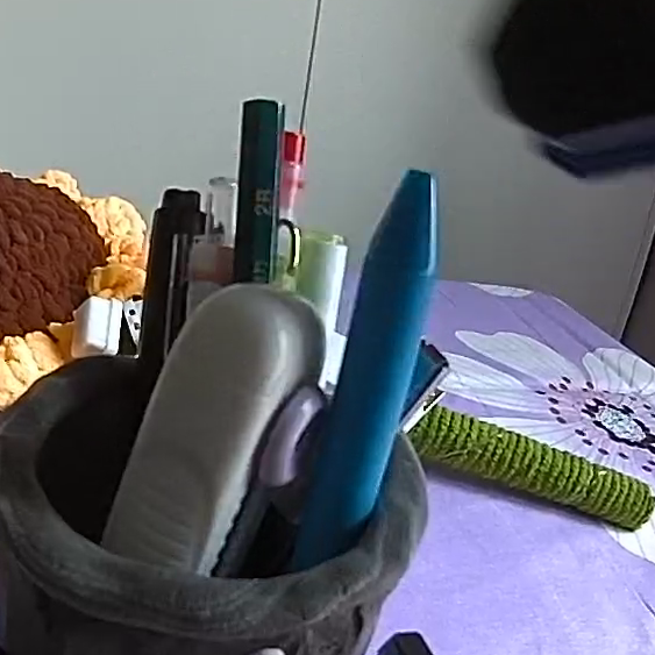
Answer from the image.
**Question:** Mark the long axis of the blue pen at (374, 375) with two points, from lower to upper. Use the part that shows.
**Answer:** (319, 578) and (420, 171)

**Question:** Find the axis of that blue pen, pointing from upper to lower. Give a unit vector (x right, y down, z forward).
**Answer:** [-0.21, 0.95, 0.21]

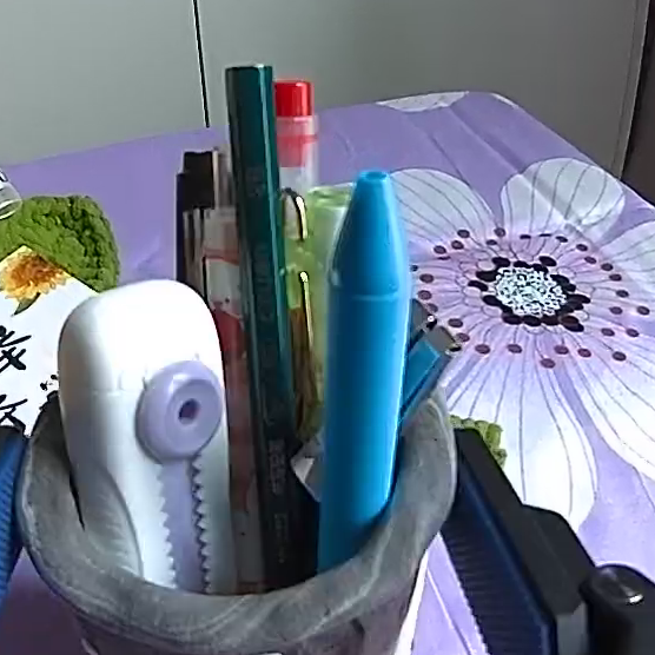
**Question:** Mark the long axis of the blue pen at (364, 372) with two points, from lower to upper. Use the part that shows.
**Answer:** (345, 572) and (377, 171)

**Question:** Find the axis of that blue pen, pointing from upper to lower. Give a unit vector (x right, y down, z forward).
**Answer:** [-0.03, 0.85, 0.52]

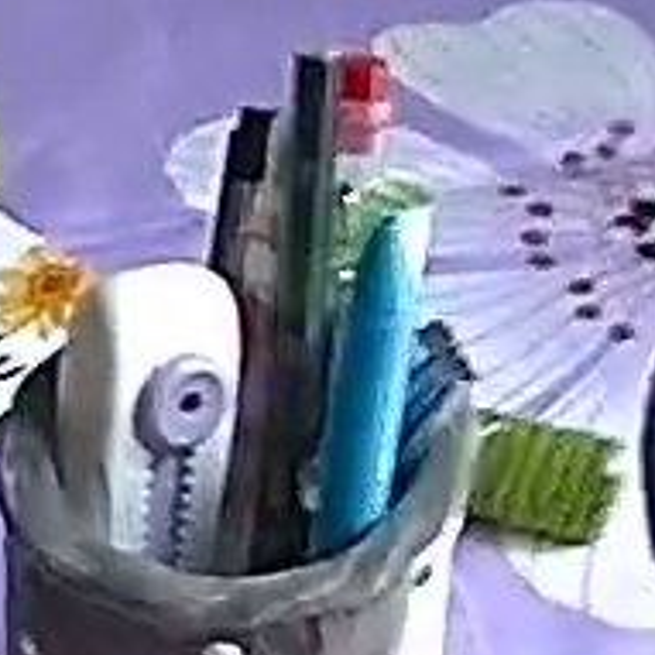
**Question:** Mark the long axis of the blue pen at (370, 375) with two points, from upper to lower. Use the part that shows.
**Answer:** (400, 194) and (337, 554)

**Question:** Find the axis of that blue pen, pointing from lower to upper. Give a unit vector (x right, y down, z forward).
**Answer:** [0.13, -0.89, -0.44]

